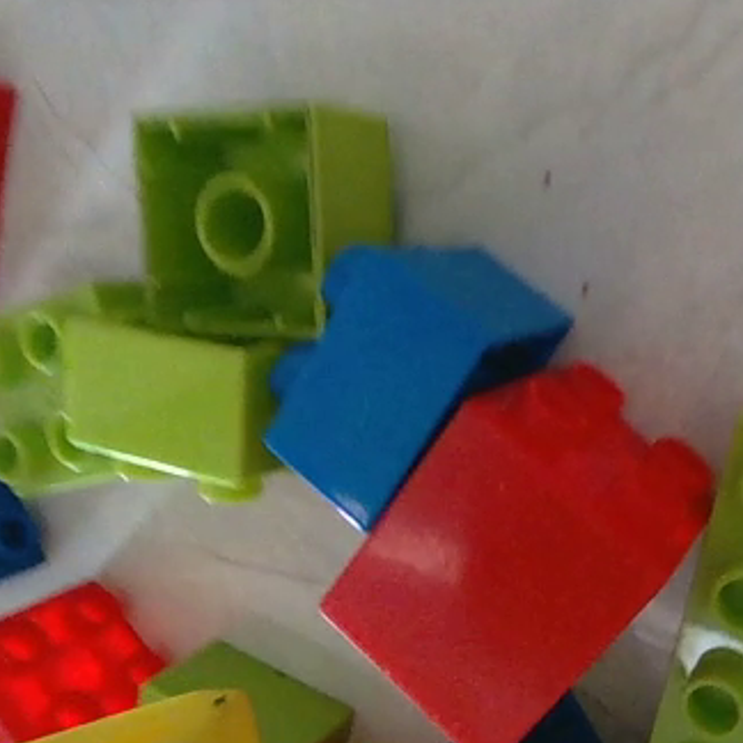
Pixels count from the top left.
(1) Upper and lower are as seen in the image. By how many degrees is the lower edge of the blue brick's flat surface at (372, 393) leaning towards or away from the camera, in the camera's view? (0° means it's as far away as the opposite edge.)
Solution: 9 degrees away
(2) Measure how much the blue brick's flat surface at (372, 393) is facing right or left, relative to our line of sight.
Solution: 33 degrees left
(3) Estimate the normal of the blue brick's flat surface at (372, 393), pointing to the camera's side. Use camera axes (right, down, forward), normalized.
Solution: (-0.53, 0.11, -0.84)
